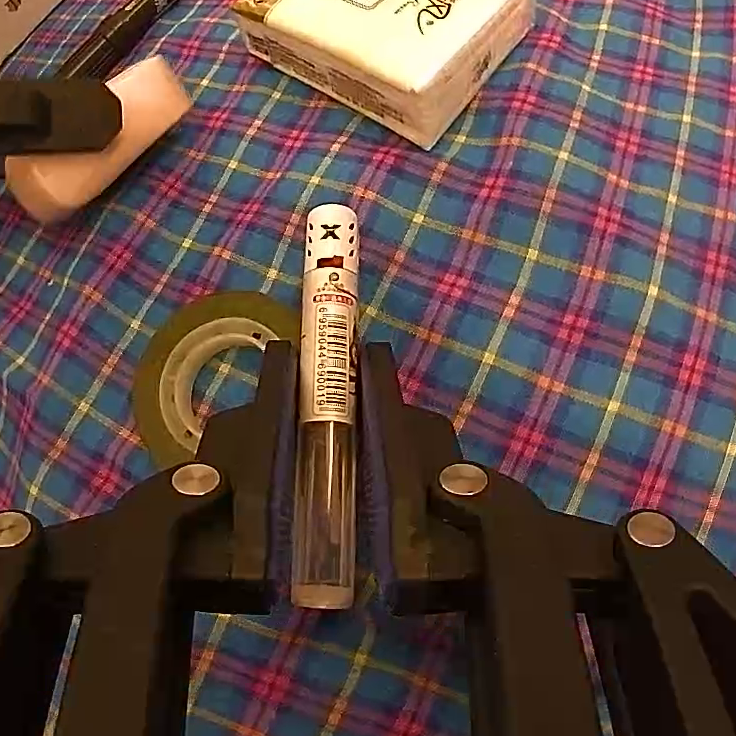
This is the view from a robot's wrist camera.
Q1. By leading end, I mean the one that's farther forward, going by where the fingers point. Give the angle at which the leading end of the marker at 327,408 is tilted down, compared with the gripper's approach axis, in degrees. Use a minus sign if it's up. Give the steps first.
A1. Ends: upper 329,204; lower 324,609
Axis, lower to upper (right, down, forward): (-0.02, -0.96, 0.28)
Fingers: (-0.07, -0.50, 0.86)
Result: -43

